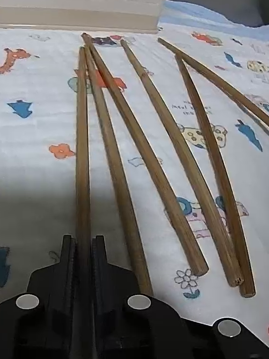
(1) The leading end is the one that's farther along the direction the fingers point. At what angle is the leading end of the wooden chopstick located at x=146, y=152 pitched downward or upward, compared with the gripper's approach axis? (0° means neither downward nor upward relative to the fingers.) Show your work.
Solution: Ends: upper x=82, y=33; lower x=202, y=274
Axis, lower to upper (right, down, forward): (-0.34, -0.79, 0.51)
Fingers: (-0.18, -0.29, 0.94)
Result: 37° up
